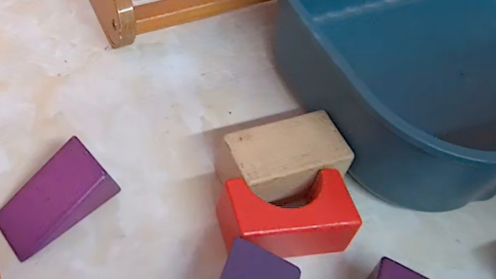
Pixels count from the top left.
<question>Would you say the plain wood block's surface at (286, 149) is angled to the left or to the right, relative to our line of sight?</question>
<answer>to the right</answer>
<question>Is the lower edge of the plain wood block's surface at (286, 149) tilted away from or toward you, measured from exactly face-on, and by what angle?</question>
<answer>35° toward me</answer>
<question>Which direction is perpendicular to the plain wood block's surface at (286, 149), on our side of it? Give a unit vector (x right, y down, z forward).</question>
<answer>x=0.21, y=-0.56, z=-0.80</answer>
